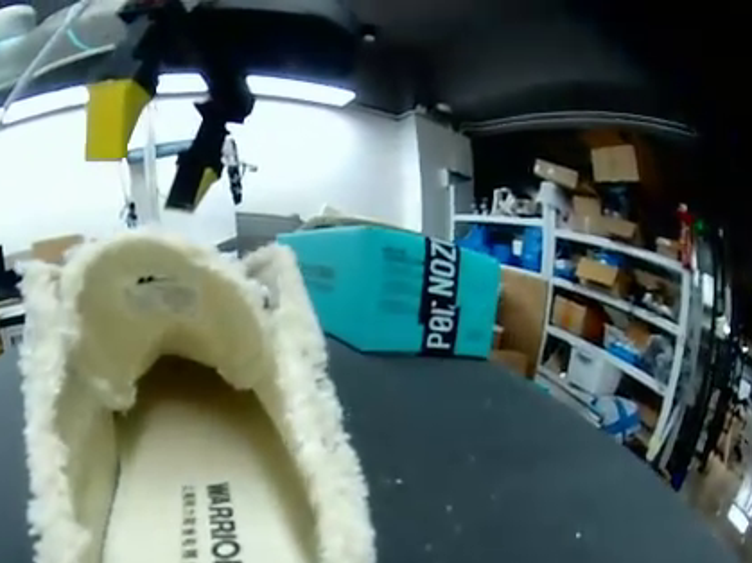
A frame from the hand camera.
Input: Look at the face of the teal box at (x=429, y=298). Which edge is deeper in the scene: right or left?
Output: Right.
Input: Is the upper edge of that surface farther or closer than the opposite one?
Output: Closer.
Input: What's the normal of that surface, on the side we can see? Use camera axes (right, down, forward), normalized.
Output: (0.52, 0.10, -0.85)
